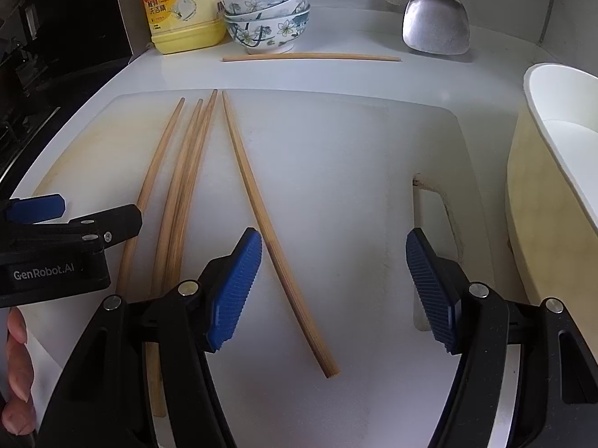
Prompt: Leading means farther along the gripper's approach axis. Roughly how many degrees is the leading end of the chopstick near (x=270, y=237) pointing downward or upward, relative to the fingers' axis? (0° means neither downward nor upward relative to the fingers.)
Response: 33° up

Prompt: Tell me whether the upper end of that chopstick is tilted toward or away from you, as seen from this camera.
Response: Away

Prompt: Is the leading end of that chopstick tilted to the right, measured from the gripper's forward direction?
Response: No

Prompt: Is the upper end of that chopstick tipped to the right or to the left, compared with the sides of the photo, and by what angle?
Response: 21° left

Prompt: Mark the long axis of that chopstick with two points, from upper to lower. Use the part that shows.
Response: (x=222, y=91) and (x=334, y=376)

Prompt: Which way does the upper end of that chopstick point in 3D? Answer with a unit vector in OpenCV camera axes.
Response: [-0.36, -0.78, 0.52]

